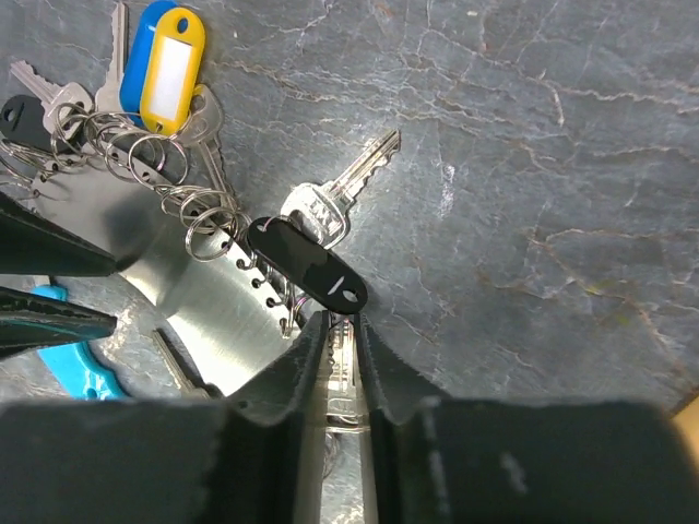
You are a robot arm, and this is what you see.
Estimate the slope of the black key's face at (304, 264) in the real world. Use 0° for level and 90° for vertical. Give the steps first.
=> Normal (right, down, forward): (0.00, -0.18, -0.98)
Up: (-0.32, 0.12, -0.94)
Result: 25°
